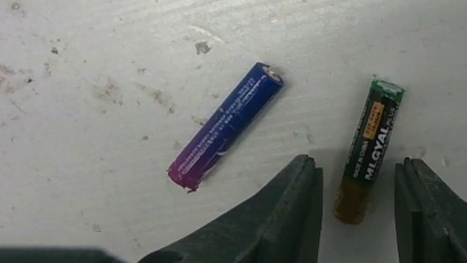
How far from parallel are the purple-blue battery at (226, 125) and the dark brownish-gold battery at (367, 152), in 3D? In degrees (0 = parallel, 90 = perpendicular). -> 27°
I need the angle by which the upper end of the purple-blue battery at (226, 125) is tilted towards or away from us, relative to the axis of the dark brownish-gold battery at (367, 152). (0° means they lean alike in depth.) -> Away by 1°
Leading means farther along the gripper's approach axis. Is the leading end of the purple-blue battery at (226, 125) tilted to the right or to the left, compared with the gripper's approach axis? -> Right
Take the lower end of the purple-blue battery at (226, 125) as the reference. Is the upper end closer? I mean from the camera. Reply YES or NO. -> YES
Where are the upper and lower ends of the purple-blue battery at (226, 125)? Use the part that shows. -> (274, 70) and (175, 182)
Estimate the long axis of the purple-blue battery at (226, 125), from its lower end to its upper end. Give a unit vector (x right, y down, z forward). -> [0.61, -0.72, -0.34]
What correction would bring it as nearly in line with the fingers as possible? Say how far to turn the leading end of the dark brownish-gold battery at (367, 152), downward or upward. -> Turn it down by 55°
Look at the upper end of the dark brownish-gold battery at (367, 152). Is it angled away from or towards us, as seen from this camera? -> Towards
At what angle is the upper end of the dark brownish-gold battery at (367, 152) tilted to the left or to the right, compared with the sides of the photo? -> Right by 17°
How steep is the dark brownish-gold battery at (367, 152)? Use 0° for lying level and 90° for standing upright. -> 3°
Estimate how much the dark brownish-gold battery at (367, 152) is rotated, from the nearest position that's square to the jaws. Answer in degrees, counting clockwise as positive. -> 19
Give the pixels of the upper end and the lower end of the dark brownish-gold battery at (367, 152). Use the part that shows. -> (388, 82) and (345, 223)
